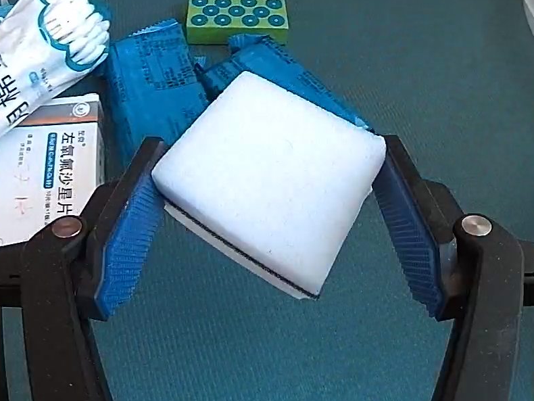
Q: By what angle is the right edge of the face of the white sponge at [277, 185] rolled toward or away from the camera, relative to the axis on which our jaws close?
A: 4 degrees away from the camera
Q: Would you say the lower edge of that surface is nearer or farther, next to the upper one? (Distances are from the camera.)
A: nearer
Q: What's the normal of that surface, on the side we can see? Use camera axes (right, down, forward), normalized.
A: x=0.07, y=-0.35, z=-0.93
